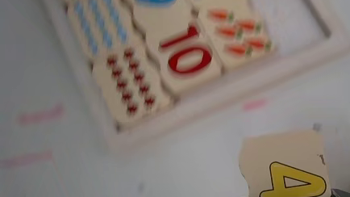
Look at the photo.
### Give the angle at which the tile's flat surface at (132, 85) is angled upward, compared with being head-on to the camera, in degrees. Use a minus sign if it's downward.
29

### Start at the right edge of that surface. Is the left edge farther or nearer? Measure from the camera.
Farther.

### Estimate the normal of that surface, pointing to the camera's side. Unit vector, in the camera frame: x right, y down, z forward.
(-0.25, -0.42, -0.87)

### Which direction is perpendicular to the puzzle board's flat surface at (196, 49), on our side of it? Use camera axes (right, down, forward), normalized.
(-0.20, -0.43, -0.88)

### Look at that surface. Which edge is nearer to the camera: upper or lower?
The lower edge.

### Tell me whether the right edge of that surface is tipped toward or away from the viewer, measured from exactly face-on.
Toward the viewer.

